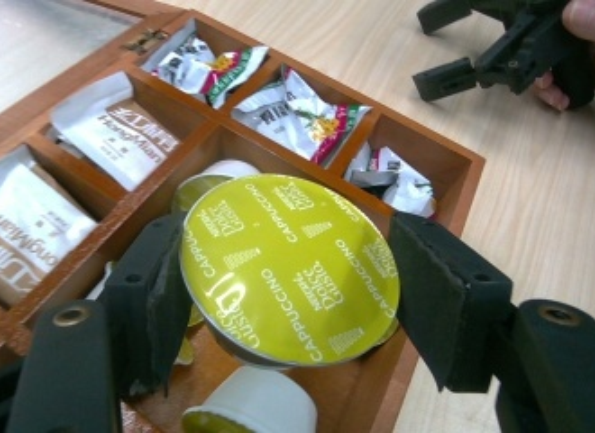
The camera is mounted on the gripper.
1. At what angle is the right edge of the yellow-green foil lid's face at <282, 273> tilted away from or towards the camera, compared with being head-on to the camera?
away by 10°
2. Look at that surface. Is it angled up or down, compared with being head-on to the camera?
up
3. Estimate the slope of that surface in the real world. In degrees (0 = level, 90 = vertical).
5°
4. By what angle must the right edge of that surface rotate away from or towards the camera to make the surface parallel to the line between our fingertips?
turn it towards the camera by 5°
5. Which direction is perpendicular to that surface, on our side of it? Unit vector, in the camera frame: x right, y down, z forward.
x=0.18, y=-0.59, z=-0.79
